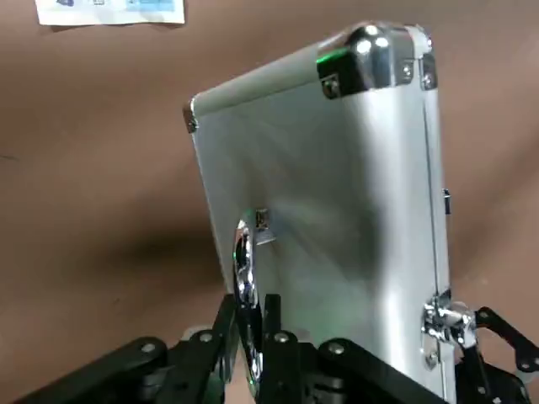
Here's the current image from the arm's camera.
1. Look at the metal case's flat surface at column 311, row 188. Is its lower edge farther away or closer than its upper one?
Farther away.
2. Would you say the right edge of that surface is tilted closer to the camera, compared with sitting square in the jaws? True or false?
True.
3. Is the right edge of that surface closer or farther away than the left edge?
Closer.
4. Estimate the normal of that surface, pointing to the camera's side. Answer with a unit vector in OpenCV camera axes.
[-0.73, 0.25, -0.64]
